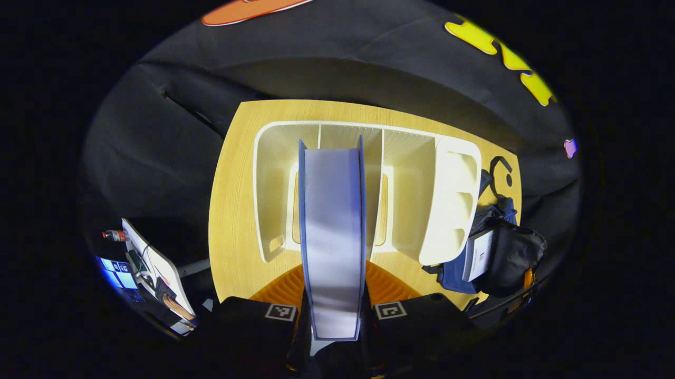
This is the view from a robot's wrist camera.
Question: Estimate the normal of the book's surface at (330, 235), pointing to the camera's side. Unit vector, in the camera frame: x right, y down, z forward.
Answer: (0.02, -0.12, -0.99)

